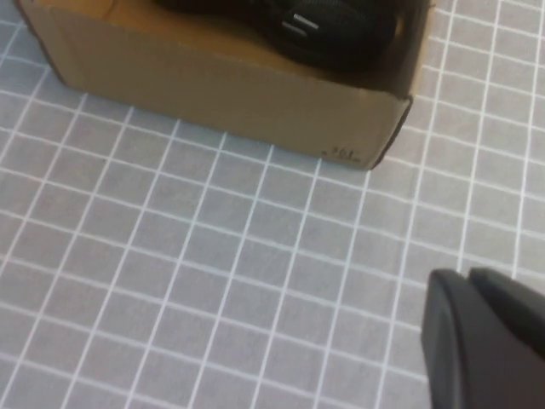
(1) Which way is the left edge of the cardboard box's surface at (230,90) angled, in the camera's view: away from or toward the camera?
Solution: Away from the camera.
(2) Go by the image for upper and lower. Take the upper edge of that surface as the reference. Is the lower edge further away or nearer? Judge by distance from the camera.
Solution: Further away.
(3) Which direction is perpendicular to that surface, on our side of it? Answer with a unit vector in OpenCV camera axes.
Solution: (-0.28, 0.90, -0.33)
